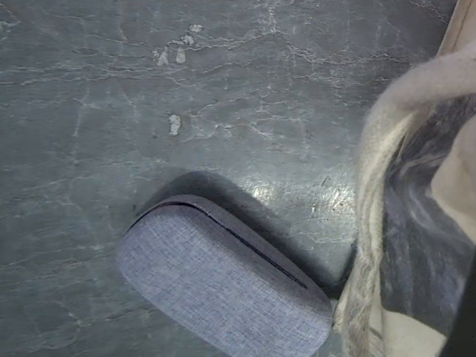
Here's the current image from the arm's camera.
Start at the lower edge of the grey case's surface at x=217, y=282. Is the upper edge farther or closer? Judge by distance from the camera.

Closer

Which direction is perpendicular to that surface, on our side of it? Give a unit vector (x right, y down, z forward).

(-0.40, 0.51, -0.76)

